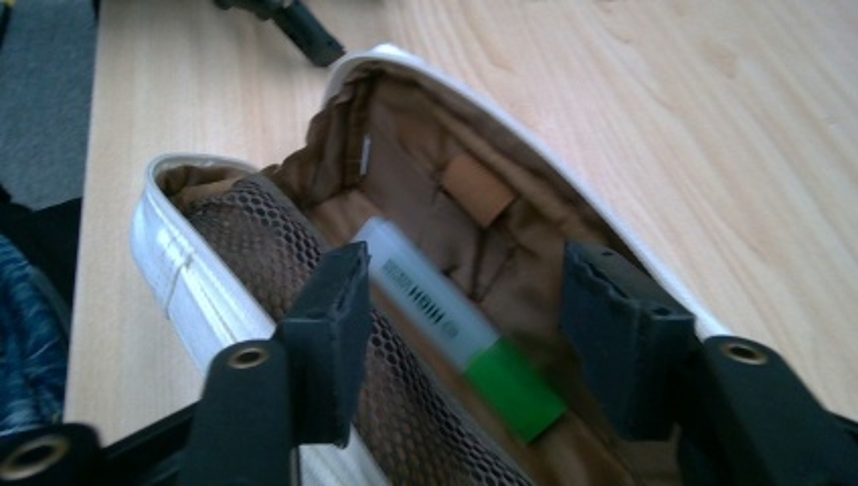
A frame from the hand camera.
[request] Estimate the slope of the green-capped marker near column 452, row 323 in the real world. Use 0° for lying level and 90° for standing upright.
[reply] 2 degrees
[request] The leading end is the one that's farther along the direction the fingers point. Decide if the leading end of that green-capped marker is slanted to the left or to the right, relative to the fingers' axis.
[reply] to the left
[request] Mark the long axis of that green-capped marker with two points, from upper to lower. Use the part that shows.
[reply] column 364, row 227 and column 548, row 429
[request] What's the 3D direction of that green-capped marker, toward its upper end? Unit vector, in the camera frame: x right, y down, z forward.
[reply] x=-0.67, y=-0.70, z=0.25
